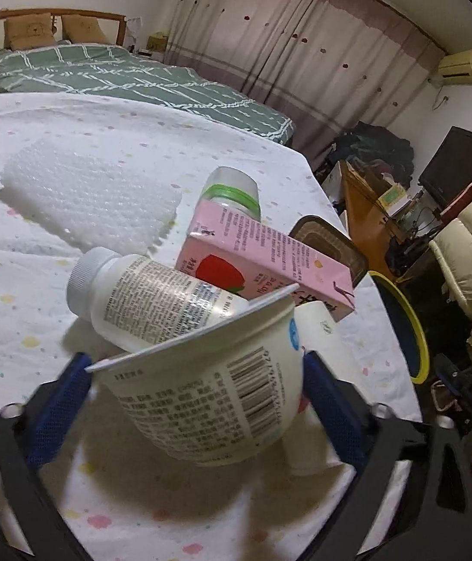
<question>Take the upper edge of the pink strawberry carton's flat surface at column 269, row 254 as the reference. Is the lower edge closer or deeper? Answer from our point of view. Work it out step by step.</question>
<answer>Normal (right, down, forward): (0.43, -0.53, -0.73)
Result: closer</answer>
